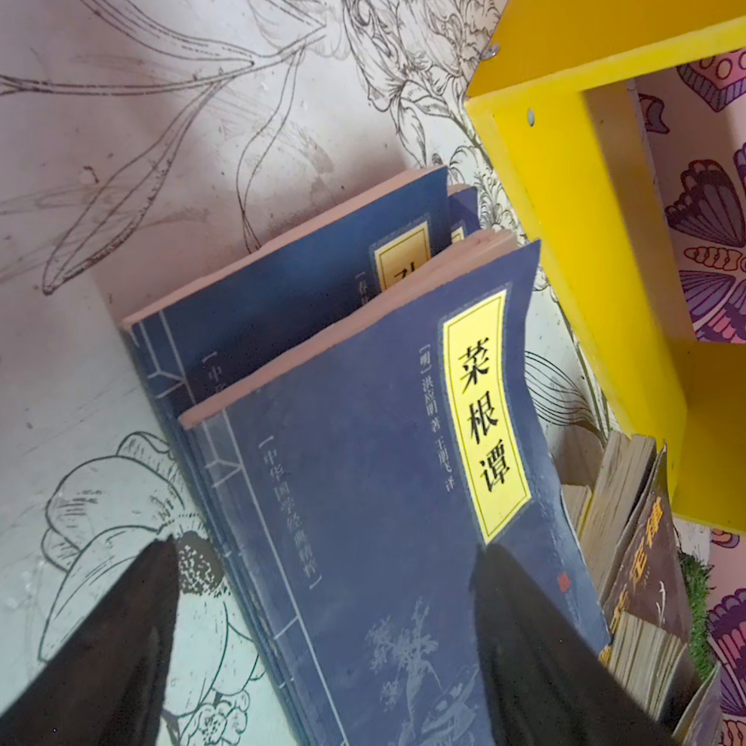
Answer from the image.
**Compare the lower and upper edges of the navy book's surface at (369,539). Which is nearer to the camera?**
upper

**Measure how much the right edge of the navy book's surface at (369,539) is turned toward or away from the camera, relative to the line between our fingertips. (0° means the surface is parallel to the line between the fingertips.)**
away by 35 deg

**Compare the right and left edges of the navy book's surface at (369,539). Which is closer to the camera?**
left

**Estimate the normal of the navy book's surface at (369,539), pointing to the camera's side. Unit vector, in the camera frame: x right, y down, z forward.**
(0.65, 0.20, -0.73)

